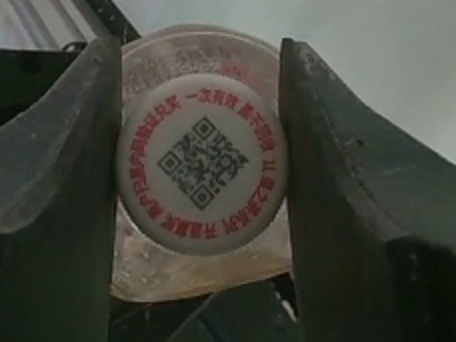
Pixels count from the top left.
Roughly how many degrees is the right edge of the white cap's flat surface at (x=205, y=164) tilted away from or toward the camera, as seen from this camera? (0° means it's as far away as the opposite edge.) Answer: Toward the camera by 2°
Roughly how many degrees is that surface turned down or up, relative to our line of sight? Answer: Down by 1°
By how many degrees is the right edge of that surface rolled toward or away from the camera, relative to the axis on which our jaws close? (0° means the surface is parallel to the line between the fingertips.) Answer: Toward the camera by 1°
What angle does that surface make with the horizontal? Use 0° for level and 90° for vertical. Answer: 45°
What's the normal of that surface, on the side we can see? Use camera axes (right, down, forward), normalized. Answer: [-0.01, 0.03, -1.00]
